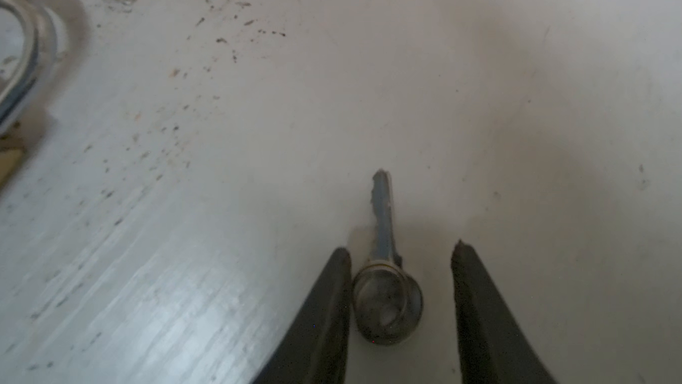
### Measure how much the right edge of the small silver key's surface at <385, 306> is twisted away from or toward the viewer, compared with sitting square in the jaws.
Away from the viewer by 6°

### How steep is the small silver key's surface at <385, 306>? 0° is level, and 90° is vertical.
1°

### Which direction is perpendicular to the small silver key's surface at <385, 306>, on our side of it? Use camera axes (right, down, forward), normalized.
(-0.07, 0.05, -1.00)

